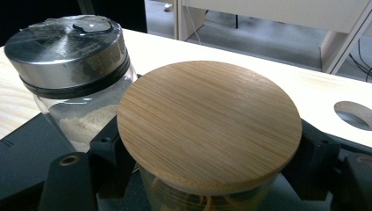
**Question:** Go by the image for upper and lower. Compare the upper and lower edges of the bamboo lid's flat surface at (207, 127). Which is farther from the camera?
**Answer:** Upper

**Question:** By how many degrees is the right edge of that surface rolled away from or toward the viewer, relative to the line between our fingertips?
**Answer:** Toward by 2 degrees

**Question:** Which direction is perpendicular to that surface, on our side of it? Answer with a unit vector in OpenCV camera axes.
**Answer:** [-0.03, -0.71, -0.71]

